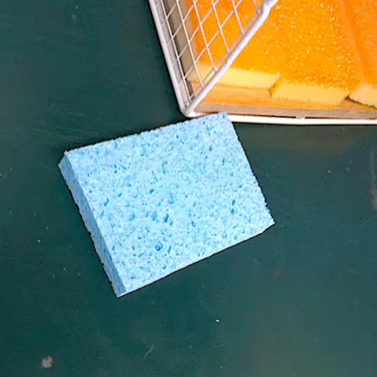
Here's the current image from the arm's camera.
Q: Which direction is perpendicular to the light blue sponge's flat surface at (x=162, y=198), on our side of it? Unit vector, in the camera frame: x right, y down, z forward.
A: [0.51, -0.42, -0.75]
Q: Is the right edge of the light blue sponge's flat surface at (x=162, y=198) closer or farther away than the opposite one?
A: farther away
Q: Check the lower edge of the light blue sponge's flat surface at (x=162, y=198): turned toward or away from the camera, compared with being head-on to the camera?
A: toward
